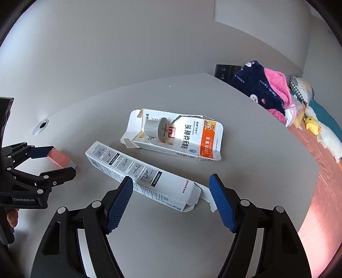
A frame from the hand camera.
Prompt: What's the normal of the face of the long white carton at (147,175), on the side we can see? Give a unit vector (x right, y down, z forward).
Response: [0.03, -0.69, -0.73]

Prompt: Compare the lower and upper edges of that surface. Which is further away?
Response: the upper edge

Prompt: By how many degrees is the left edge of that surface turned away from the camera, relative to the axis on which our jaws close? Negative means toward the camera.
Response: -1

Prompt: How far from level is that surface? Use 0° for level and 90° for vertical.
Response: 1°

